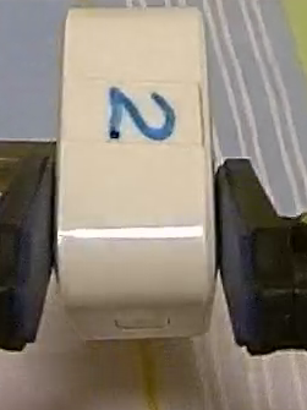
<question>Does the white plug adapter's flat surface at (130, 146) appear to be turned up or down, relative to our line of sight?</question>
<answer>up</answer>
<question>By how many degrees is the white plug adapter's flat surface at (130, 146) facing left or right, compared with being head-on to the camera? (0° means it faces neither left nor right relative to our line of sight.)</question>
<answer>2° left</answer>
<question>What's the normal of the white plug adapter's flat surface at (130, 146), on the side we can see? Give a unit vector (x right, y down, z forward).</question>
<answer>[-0.01, -0.32, -0.95]</answer>
